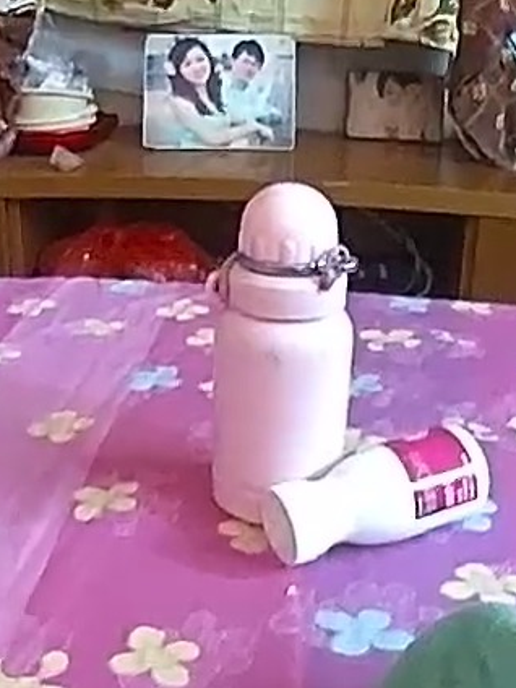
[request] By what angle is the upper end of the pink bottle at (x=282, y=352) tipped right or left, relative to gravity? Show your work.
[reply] Ends: upper (x=296, y=182); lower (x=269, y=523)
Axis, lower to upper (right, down, forward): [0.07, -0.96, -0.26]
Up: [0.02, -0.93, -0.37]
Result: 2 degrees right
